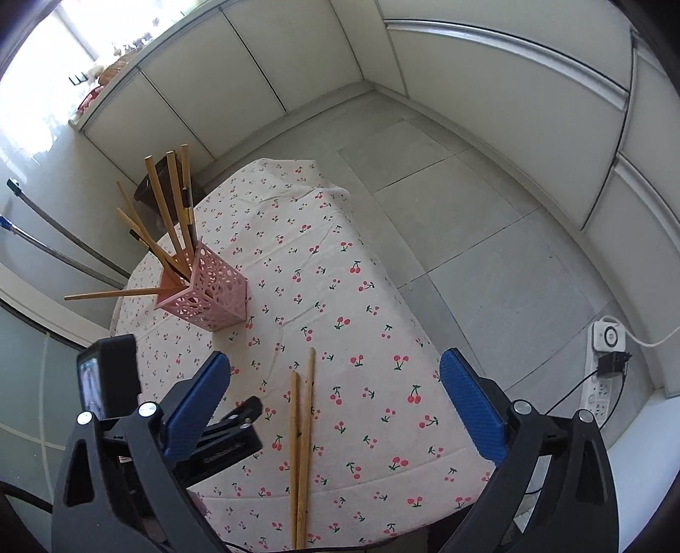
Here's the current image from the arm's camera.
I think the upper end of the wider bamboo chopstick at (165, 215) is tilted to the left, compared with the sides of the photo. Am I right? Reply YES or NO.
YES
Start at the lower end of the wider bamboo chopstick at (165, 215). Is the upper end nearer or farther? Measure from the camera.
nearer
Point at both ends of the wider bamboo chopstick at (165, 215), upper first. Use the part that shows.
(148, 156) and (188, 274)
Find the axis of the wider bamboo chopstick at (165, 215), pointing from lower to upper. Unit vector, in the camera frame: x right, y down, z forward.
(0.03, -0.74, -0.67)
